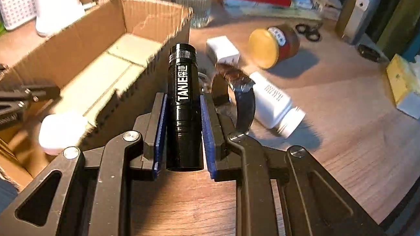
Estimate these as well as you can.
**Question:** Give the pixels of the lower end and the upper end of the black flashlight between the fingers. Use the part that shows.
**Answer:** (184, 172) and (184, 42)

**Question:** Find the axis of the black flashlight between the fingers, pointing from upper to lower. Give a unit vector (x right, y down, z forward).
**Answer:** (0.07, 0.92, -0.39)

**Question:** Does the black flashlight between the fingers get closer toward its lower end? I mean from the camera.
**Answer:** Yes.

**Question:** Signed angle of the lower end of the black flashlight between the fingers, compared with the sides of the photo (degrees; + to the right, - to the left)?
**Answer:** 0

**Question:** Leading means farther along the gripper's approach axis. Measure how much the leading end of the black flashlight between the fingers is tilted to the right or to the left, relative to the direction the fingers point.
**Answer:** 0°.

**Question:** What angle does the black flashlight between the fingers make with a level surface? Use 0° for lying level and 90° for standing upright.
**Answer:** 7°.

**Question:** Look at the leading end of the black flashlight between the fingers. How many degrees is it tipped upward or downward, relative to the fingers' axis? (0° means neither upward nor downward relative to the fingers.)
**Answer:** 31° upward.

